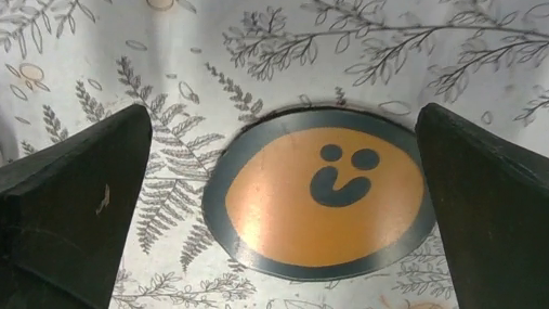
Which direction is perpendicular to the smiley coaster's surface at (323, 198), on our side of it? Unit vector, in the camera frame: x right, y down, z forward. [-0.09, 0.63, -0.77]
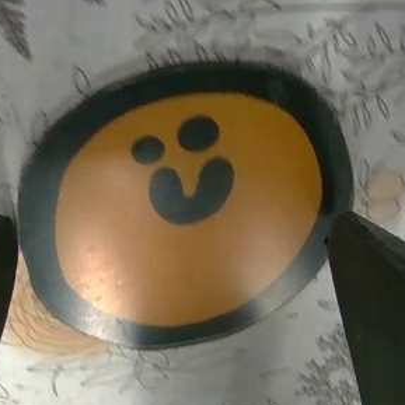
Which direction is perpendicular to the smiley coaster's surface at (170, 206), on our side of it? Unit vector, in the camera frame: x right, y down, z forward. [0.11, 0.57, -0.81]
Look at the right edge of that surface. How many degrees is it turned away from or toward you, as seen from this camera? 5° away
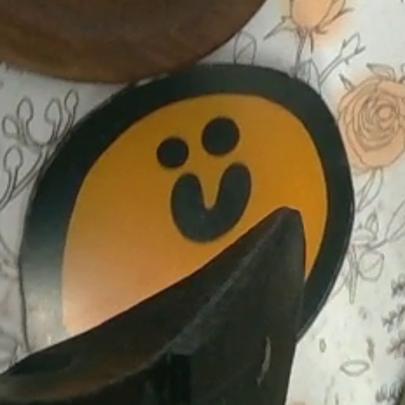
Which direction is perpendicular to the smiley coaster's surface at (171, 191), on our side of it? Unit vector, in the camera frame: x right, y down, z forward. [0.37, 0.25, -0.89]
